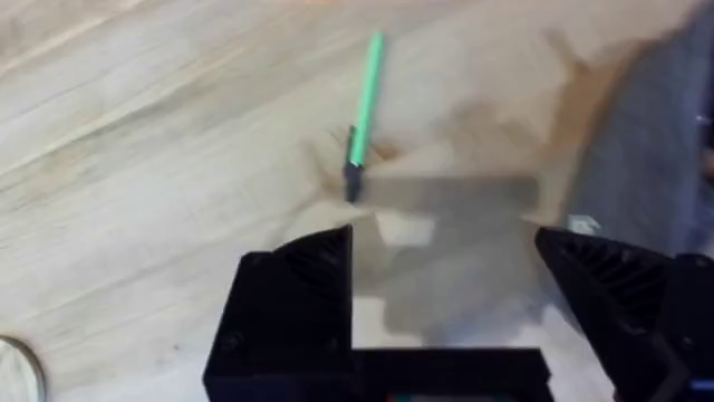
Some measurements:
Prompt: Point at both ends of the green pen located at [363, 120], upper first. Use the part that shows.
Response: [379, 31] and [348, 201]

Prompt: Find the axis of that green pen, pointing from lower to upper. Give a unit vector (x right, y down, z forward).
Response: x=0.18, y=-0.98, z=0.06

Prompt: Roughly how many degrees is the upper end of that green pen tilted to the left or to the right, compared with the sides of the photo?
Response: 10° right.

